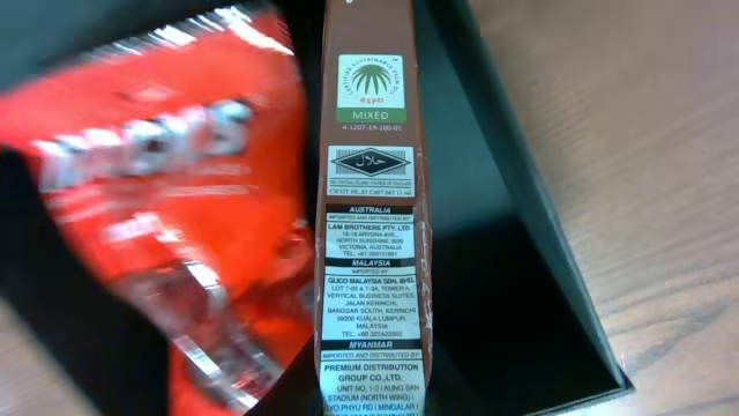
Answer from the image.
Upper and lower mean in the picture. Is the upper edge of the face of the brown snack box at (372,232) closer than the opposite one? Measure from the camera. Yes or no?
No.
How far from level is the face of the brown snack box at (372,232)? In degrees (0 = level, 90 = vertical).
37°.
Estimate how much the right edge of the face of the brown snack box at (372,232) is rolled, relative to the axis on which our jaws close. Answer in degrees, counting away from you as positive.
-1
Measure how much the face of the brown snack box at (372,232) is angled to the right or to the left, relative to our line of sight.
Left by 1°.
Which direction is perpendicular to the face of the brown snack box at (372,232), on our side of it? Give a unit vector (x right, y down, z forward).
x=-0.02, y=-0.33, z=-0.94
